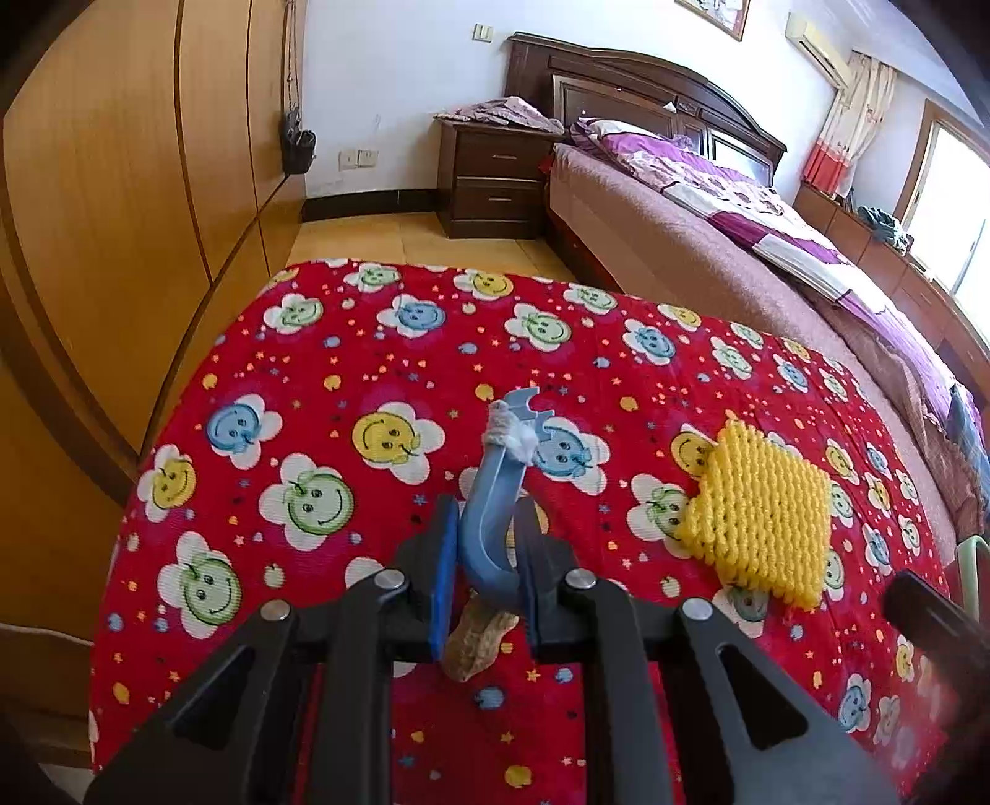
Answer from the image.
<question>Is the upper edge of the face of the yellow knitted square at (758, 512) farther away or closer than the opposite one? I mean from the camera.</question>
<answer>farther away</answer>
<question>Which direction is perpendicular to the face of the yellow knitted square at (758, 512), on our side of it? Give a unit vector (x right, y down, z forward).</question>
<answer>[-0.01, -0.68, -0.73]</answer>
